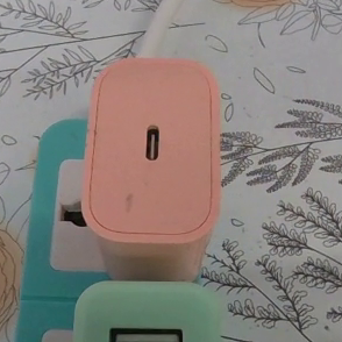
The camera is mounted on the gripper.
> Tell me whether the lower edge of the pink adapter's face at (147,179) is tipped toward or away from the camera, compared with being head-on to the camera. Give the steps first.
Normal (right, down, forward): [0.03, -0.40, -0.92]
Result: toward
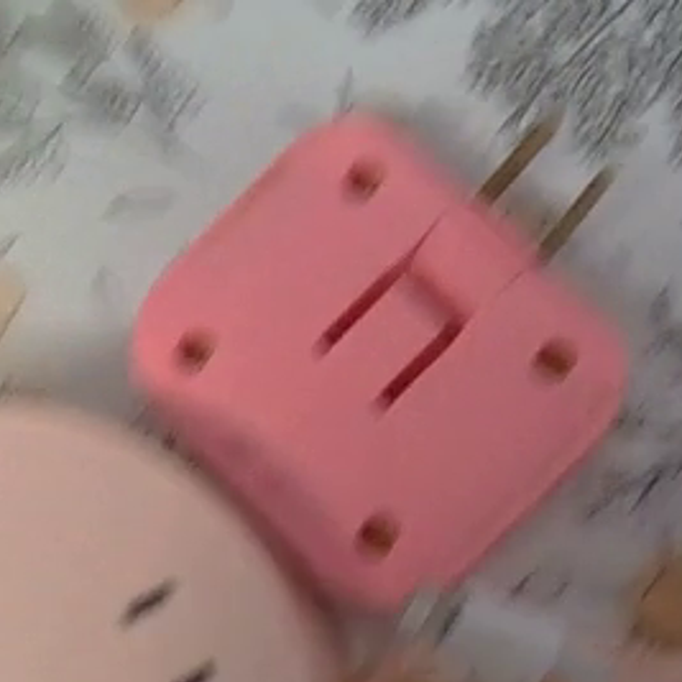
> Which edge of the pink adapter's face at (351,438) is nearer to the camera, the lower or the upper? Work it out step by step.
Normal (right, down, forward): [-0.16, -0.29, -0.95]
Result: lower
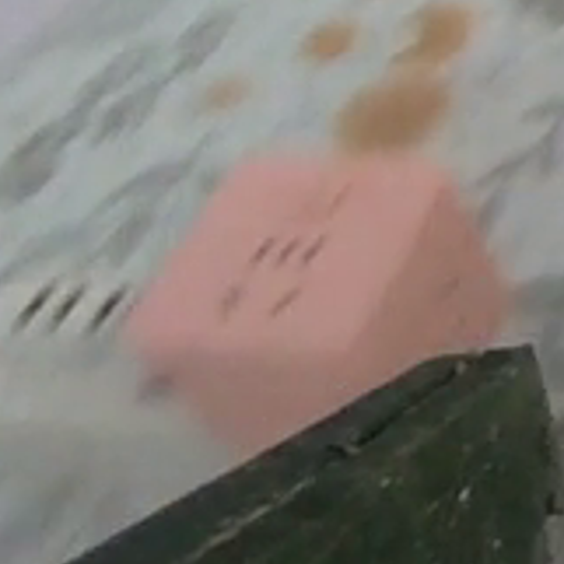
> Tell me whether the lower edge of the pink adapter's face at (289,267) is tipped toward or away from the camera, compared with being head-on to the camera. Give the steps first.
Normal (right, down, forward): [-0.38, -0.58, -0.72]
Result: toward
